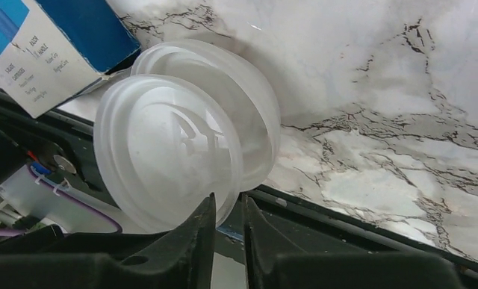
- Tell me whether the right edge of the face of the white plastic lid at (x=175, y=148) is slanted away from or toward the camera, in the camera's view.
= Toward the camera.
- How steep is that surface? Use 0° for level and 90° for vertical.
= 18 degrees.
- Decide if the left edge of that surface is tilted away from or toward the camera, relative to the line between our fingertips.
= Away from the camera.
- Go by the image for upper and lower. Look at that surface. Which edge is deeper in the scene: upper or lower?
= The lower edge.
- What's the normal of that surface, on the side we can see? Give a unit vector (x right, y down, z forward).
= (-0.40, 0.40, -0.83)
